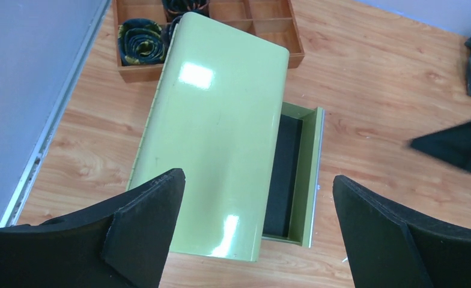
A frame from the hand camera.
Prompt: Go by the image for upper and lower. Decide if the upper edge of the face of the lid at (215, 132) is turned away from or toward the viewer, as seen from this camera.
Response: Away from the viewer.

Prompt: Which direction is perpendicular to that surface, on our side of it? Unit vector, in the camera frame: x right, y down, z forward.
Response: [0.20, -0.21, -0.96]

